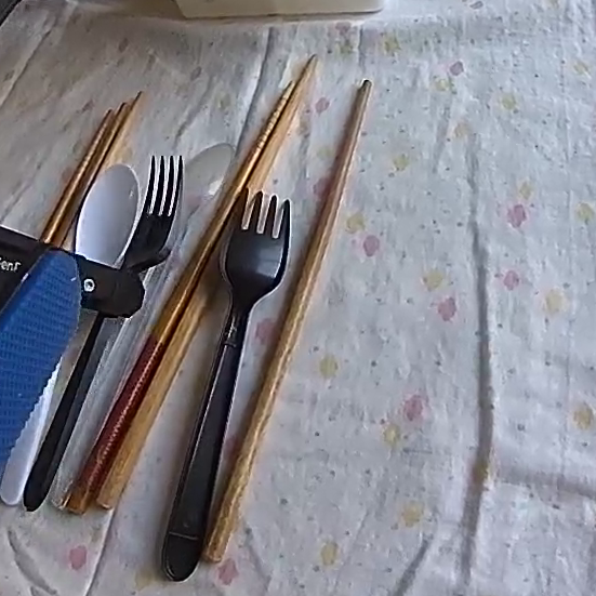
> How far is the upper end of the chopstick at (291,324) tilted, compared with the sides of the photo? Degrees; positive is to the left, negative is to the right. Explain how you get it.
Ends: upper (371,81); lower (210,562)
Result: -18
